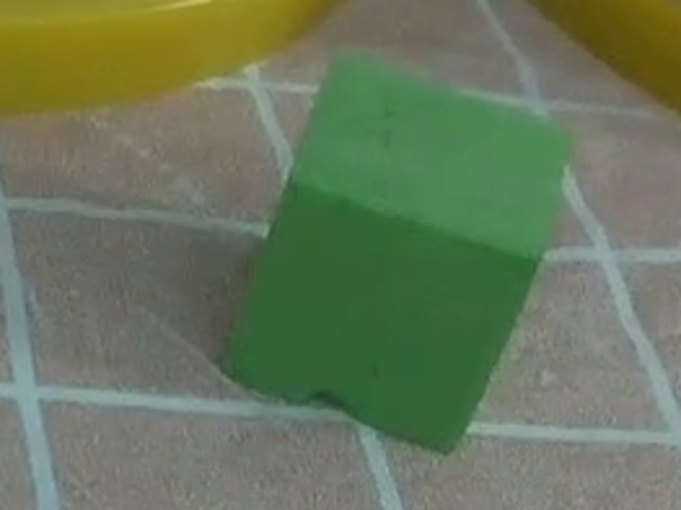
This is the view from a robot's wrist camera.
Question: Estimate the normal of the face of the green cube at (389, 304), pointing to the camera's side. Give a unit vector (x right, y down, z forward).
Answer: (-0.15, 0.53, -0.83)

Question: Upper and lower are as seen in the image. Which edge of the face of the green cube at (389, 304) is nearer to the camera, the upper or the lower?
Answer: Upper

